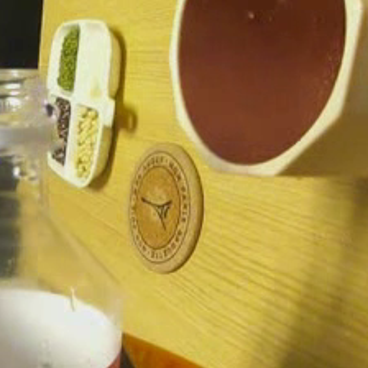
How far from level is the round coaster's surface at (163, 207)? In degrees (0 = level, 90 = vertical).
2°.

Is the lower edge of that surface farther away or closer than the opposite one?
Closer.

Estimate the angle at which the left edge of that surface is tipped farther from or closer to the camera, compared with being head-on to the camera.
Farther from the camera by 55°.

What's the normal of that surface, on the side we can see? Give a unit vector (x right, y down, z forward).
[-0.79, -0.12, -0.60]

